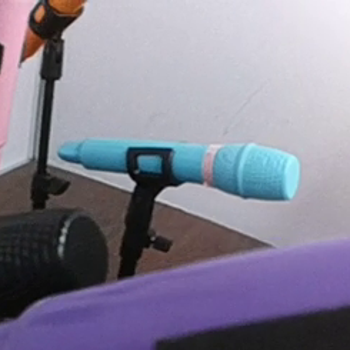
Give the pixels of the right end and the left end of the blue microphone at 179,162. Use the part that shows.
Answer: 299,180 and 59,151
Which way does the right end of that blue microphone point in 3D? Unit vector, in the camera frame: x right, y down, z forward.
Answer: x=0.85, y=0.11, z=-0.52
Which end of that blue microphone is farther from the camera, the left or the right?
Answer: the left end
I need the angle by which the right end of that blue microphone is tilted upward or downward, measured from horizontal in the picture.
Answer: downward by 7 deg
